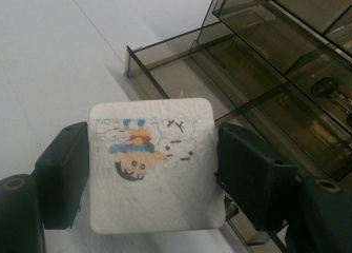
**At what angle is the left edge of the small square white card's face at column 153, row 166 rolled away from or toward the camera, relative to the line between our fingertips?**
away by 3°

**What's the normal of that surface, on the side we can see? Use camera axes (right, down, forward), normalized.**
x=0.14, y=-0.17, z=-0.98

